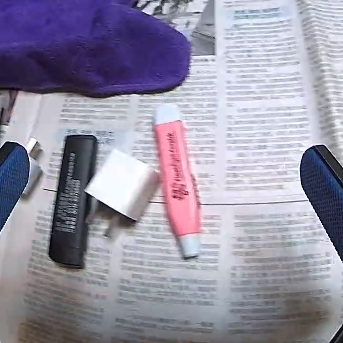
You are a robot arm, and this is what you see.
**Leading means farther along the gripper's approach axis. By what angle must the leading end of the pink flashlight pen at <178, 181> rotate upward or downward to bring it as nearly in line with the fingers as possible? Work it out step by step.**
Ends: upper <163, 104>; lower <193, 257>
Axis, lower to upper (right, down, forward): [-0.17, -0.95, 0.27]
Fingers: [-0.02, -0.58, 0.81]
Result: turn it down by 38°

